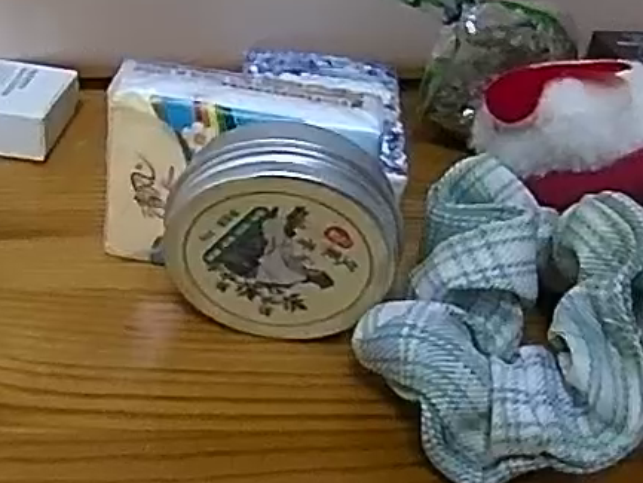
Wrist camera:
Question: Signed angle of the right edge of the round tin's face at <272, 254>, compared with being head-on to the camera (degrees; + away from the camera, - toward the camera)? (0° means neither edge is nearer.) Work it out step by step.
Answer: Normal (right, down, forward): [-0.07, 0.63, -0.78]
Result: -7

